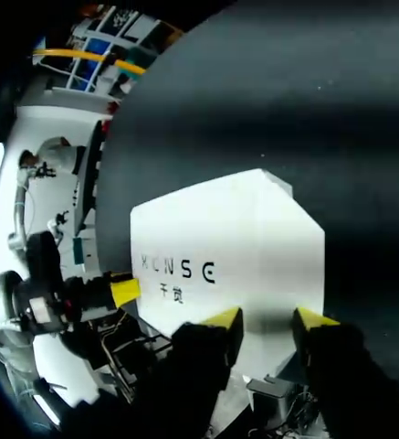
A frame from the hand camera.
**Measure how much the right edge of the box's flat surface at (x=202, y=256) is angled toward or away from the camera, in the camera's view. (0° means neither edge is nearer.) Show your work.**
Normal (right, down, forward): [-0.74, -0.06, -0.67]
Result: 47° toward the camera

